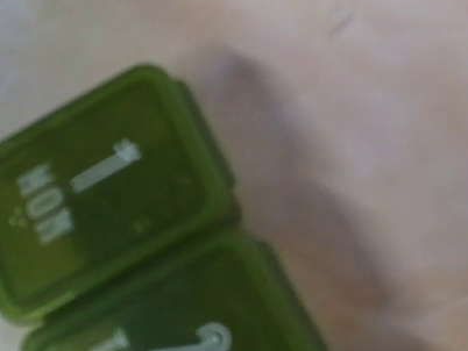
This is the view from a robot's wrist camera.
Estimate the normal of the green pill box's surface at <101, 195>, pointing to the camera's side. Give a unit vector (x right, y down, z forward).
x=-0.20, y=-0.23, z=-0.95

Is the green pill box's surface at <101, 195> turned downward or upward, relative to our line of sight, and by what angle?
Upward by 12°.

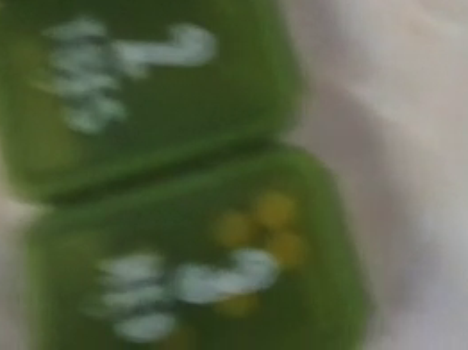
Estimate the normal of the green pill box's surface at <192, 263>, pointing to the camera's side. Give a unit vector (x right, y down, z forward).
x=-0.01, y=-0.09, z=-1.00

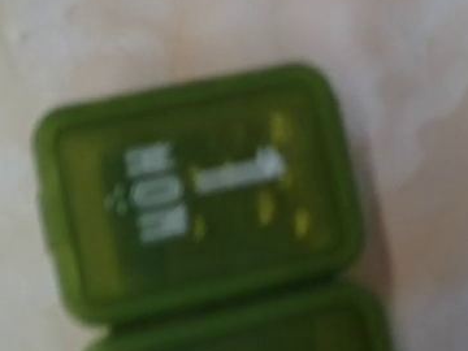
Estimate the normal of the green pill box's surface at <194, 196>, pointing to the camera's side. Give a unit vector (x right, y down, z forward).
x=0.15, y=-0.12, z=-0.98

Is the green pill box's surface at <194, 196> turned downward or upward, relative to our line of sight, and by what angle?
Upward by 5°.

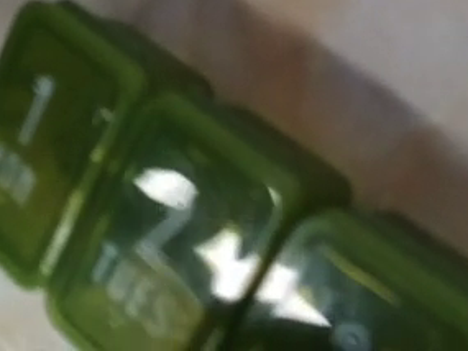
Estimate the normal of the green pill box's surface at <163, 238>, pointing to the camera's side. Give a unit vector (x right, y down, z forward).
x=-0.53, y=-0.01, z=-0.85

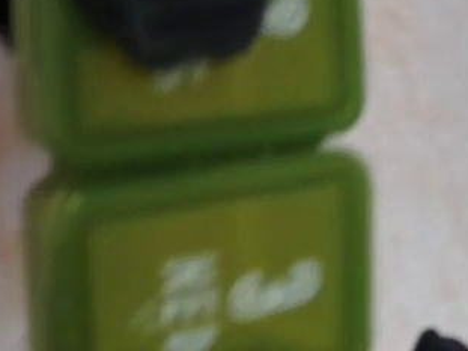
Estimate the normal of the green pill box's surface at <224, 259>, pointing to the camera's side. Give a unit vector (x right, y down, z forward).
x=0.53, y=0.18, z=-0.83

